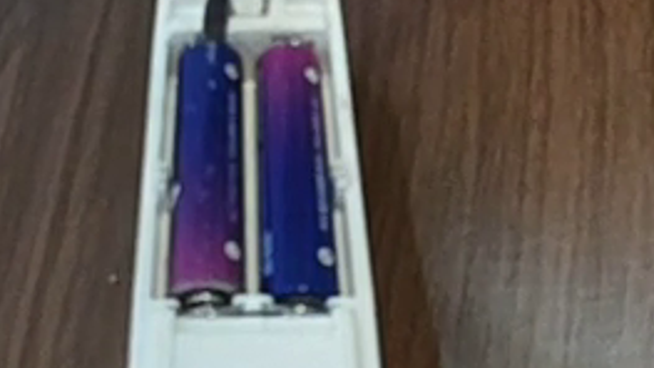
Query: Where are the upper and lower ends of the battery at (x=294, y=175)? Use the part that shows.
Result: (x=283, y=43) and (x=304, y=308)
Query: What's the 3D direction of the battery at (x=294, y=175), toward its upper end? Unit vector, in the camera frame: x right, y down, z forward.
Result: [-0.08, -0.81, 0.58]
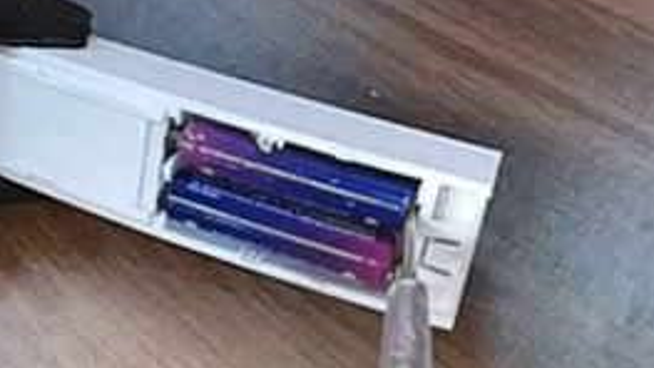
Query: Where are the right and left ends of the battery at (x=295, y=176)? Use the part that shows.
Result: (x=413, y=207) and (x=178, y=141)
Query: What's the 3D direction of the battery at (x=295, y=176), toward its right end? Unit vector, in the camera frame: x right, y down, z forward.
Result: [0.95, 0.26, -0.15]
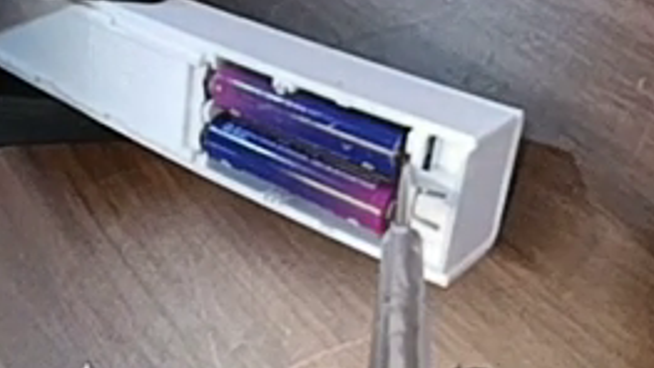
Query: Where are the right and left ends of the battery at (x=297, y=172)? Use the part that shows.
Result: (x=392, y=212) and (x=203, y=130)
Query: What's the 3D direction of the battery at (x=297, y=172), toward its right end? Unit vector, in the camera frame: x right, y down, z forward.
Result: [0.81, 0.35, -0.47]
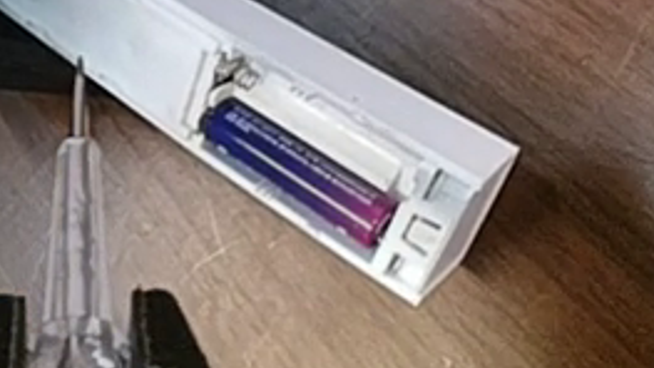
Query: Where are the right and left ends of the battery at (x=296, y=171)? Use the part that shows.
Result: (x=387, y=228) and (x=205, y=113)
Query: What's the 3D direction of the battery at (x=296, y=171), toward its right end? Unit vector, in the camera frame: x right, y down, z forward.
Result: [0.80, 0.51, -0.33]
